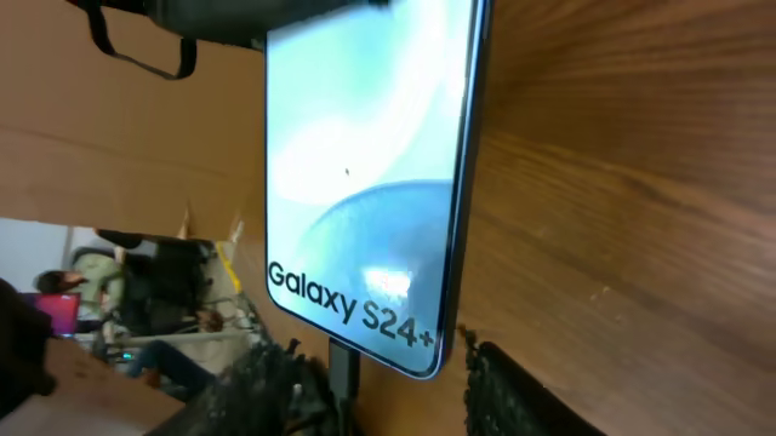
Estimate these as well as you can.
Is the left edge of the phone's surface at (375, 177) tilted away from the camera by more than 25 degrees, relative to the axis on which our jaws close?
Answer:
yes
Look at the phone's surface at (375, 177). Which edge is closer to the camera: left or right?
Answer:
right
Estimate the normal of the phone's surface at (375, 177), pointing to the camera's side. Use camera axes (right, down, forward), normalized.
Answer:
x=-0.57, y=0.14, z=-0.81
